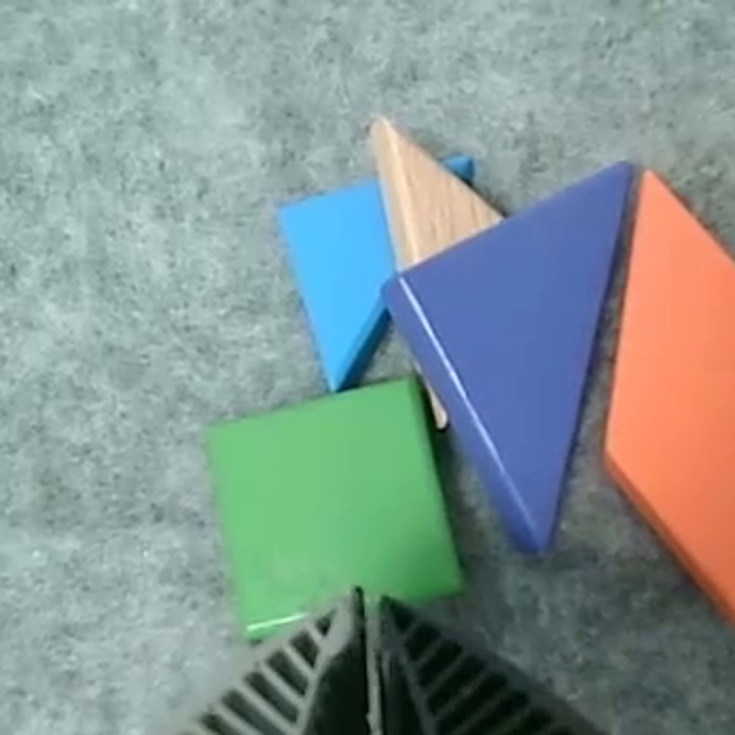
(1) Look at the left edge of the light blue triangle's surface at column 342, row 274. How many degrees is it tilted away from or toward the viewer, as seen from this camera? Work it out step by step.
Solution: Normal (right, down, forward): (-0.20, -0.30, -0.93)
Result: 14 deg away from the viewer.
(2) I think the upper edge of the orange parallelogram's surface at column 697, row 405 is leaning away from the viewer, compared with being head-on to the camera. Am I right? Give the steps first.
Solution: Normal (right, down, forward): (-0.17, -0.34, -0.92)
Result: Yes.
